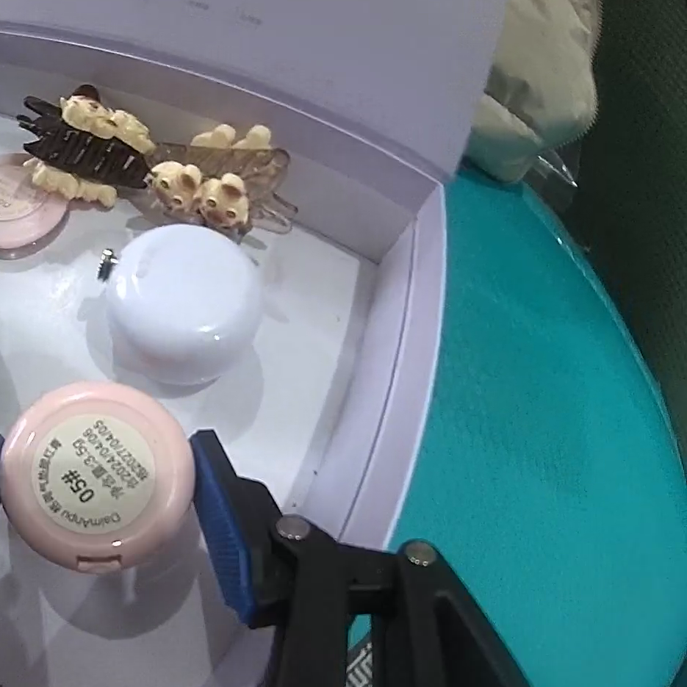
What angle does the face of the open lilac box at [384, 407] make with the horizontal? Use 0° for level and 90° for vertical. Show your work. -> Normal (right, down, forward): [-0.84, -0.46, -0.30]
Up: [0.47, -0.38, -0.80]
Result: 89 degrees.
